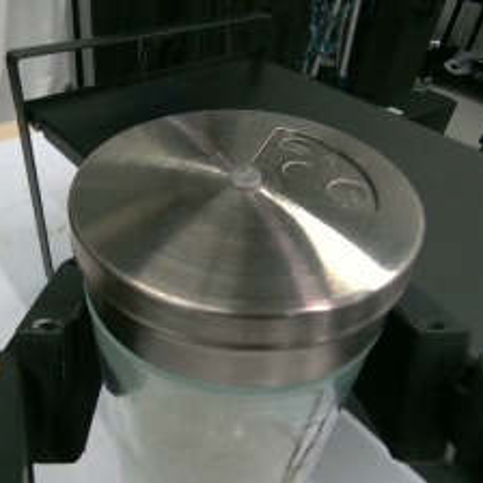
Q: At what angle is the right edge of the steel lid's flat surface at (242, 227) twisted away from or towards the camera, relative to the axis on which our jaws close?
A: 0 degrees.
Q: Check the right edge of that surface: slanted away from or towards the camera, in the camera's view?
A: Away.
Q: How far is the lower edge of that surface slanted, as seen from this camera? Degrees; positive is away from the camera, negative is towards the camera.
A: -49
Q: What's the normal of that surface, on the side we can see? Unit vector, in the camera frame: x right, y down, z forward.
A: x=0.11, y=-0.73, z=-0.68
